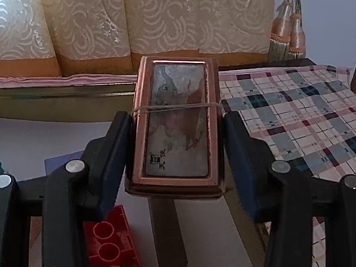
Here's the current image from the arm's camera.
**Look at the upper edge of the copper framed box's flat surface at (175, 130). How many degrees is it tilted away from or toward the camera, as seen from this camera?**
away from the camera by 23 degrees

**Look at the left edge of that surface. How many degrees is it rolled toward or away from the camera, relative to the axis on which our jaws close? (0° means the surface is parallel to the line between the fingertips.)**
toward the camera by 1 degree

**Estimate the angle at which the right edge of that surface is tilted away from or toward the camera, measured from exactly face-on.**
away from the camera by 1 degree

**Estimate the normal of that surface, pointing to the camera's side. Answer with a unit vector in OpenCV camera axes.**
[0.03, -0.39, -0.92]

